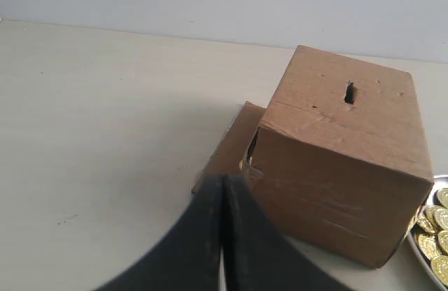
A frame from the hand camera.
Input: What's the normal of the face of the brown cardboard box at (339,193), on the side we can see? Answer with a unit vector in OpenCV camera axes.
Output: [-0.33, 0.55, -0.77]
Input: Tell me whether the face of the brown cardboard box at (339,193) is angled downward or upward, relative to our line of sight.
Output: downward
